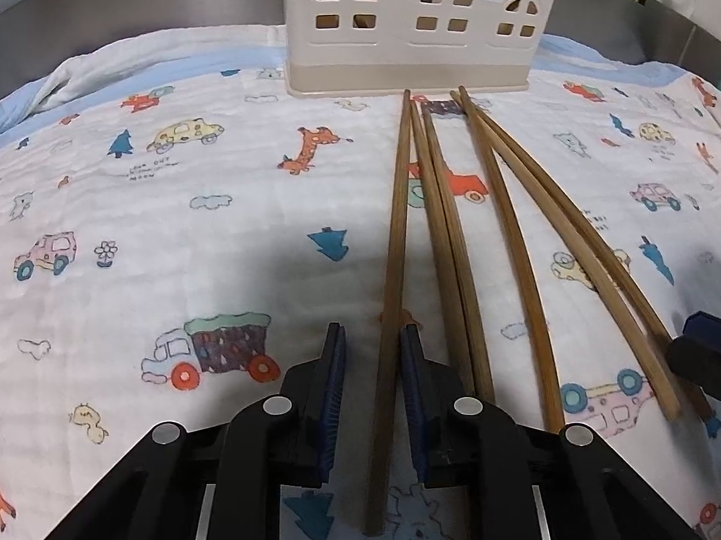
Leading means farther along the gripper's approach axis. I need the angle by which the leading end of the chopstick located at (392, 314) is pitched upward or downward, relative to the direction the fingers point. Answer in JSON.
{"direction": "up", "degrees": 38}

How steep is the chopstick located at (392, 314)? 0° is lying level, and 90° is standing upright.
1 degree.

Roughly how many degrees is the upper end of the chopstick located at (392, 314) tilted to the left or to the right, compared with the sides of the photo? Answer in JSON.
{"direction": "right", "degrees": 4}

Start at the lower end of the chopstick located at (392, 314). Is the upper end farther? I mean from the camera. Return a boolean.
True

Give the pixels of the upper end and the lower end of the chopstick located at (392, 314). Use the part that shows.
(405, 89) and (372, 535)

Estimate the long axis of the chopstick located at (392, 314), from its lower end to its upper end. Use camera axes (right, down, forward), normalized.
x=0.11, y=-0.84, z=0.53

